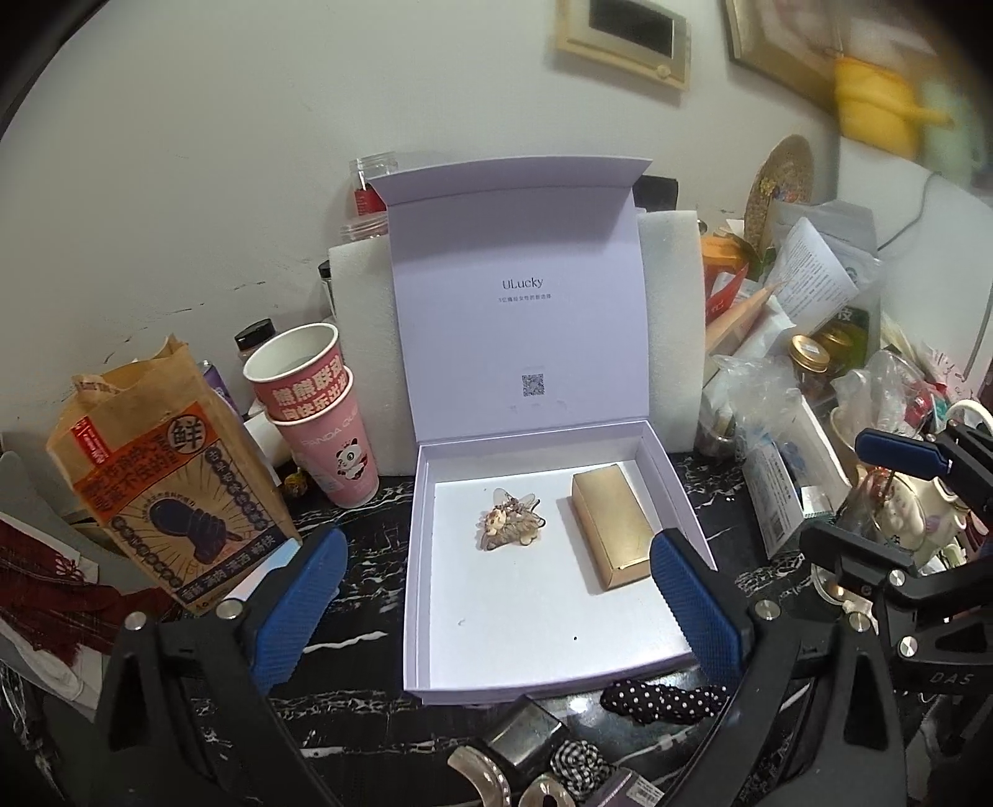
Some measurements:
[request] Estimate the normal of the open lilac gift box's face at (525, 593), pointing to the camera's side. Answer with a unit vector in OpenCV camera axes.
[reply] (-0.08, -0.77, -0.63)
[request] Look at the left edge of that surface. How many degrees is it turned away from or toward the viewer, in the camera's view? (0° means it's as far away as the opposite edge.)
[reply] away by 1°
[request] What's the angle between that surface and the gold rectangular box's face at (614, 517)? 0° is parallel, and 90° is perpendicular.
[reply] 1°
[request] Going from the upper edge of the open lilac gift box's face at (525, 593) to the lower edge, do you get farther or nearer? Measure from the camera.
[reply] nearer
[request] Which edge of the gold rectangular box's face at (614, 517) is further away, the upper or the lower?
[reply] upper
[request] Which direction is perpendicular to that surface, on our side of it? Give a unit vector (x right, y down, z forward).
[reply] (-0.10, -0.77, -0.63)
